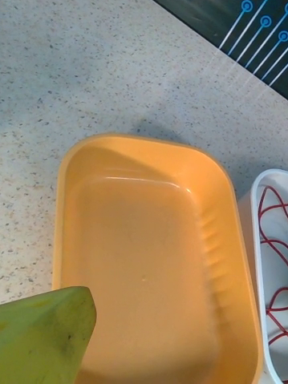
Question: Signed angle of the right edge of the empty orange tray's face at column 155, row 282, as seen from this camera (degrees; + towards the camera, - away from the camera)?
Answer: -18

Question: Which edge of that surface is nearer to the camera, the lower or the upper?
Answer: the lower edge

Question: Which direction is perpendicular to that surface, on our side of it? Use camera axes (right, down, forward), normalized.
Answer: [0.28, -0.40, -0.87]

